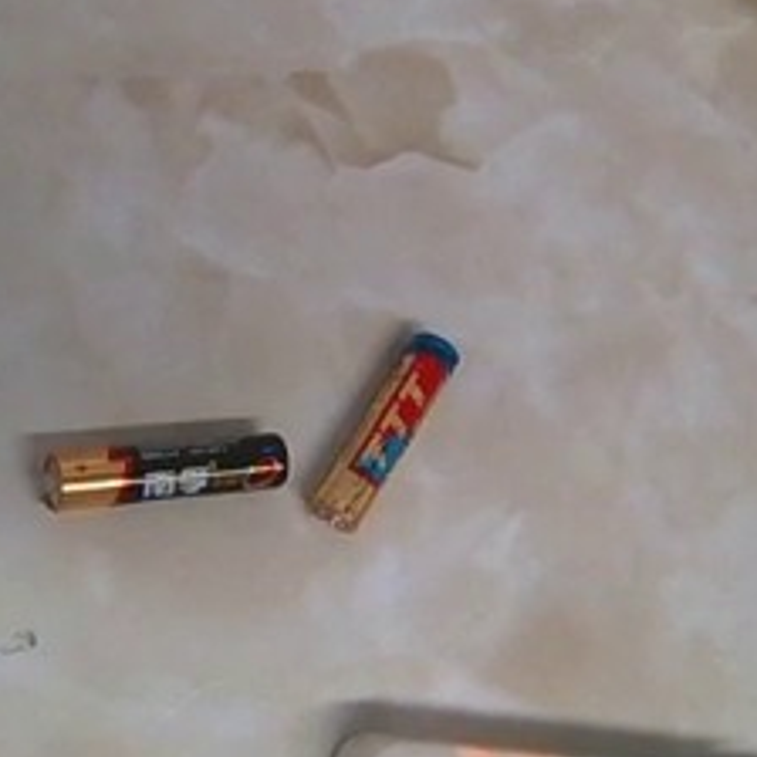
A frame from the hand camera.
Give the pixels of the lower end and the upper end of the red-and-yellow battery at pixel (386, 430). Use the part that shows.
(329, 523) and (442, 338)
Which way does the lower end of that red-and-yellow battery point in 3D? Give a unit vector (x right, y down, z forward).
x=-0.49, y=0.78, z=-0.39
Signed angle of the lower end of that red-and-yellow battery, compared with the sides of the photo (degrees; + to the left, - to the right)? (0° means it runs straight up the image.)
31
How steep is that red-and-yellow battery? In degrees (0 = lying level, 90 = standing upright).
2°
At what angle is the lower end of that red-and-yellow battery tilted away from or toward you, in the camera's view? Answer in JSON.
{"direction": "toward", "degrees": 21}
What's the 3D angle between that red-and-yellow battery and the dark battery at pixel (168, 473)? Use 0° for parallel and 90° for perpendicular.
48°
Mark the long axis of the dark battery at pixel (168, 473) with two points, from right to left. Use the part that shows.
(289, 461) and (44, 485)
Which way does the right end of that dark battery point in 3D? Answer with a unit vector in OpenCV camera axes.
x=0.87, y=-0.07, z=0.50
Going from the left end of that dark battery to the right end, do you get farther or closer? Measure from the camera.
farther
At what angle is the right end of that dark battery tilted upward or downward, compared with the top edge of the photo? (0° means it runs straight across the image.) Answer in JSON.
{"direction": "up", "degrees": 6}
